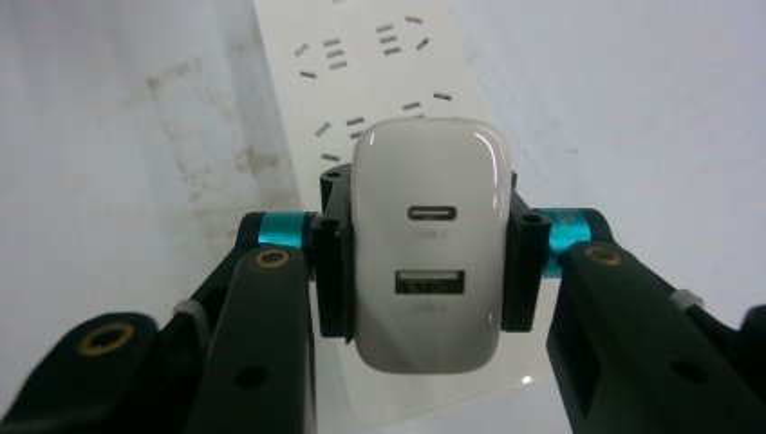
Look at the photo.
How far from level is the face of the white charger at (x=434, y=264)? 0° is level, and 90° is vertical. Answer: 22 degrees.
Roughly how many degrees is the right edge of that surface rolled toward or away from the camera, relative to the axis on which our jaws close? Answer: 3 degrees toward.
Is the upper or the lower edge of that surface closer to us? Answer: Upper.
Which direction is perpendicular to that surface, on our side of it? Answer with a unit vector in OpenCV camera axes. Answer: [-0.04, 0.12, -0.99]
